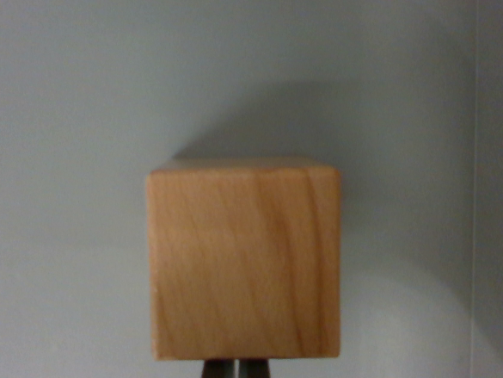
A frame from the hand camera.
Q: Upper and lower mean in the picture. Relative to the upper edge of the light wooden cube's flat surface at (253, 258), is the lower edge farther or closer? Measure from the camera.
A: farther
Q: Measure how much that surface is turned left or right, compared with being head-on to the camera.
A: 2 deg right
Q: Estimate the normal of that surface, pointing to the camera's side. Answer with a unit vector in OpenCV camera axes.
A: x=0.03, y=0.13, z=-0.99
